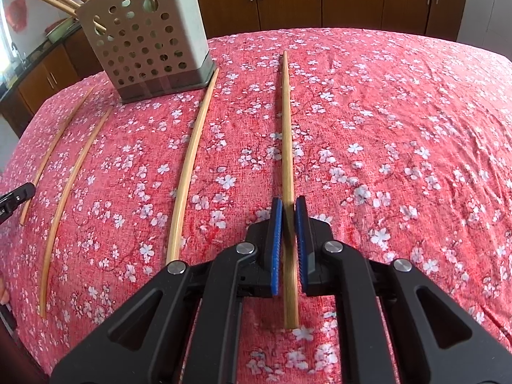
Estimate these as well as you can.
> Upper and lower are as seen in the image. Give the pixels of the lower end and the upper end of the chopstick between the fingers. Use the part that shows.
[292, 329] and [285, 50]
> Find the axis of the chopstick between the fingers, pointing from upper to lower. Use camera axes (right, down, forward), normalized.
[-0.06, 0.87, -0.48]
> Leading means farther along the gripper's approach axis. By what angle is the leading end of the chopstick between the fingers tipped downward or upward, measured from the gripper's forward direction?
35 deg upward
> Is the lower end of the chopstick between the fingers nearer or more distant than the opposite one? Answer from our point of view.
nearer
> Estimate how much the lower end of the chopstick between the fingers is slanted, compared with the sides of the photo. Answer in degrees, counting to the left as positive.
-1
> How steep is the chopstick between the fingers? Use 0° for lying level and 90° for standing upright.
0 deg
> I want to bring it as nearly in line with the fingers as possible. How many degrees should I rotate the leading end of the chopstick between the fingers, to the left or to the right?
turn it 2 deg to the right
